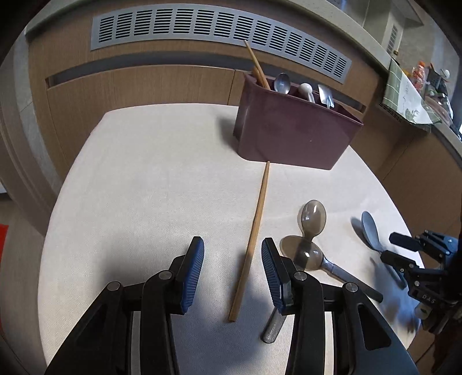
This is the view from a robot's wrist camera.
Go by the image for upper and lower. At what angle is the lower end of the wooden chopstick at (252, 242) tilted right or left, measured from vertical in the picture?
13° left.

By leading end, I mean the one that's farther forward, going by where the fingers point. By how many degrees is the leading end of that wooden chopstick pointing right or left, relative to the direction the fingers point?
18° right.

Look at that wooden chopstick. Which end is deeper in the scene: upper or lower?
Upper.

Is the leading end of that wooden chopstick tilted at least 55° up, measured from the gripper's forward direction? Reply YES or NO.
NO

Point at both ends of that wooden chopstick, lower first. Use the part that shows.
(231, 321) and (268, 161)

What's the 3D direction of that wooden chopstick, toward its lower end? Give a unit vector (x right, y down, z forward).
(-0.26, 0.68, -0.69)

